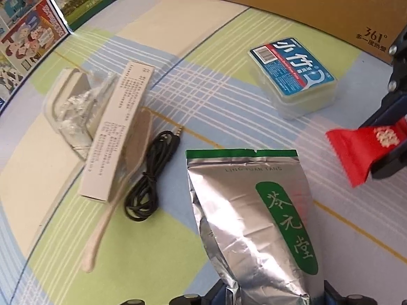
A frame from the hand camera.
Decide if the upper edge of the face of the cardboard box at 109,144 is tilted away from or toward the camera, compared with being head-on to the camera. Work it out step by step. Normal (right, down, forward): x=0.17, y=-0.28, z=-0.94
Result: away from the camera
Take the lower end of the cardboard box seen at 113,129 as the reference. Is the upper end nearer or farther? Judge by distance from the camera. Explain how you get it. Ends: upper 141,62; lower 93,198
Axis, lower to upper (right, down, forward): x=0.21, y=-0.92, z=0.32
Result: farther
